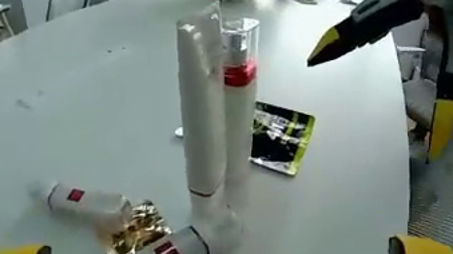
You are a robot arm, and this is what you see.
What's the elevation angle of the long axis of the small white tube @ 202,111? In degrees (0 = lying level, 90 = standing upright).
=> 89°
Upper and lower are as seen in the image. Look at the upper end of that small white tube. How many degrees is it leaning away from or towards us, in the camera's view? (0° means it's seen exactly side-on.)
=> Towards us by 39°
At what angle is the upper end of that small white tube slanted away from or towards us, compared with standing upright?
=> Away from us by 1°
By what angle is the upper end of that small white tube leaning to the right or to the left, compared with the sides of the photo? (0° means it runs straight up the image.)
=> To the left by 2°
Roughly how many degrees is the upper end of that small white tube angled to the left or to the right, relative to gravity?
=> 0°
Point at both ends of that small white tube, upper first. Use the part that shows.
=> 198,6 and 207,217
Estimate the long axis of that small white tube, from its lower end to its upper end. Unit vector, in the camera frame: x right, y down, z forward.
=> (0.01, -0.81, -0.59)
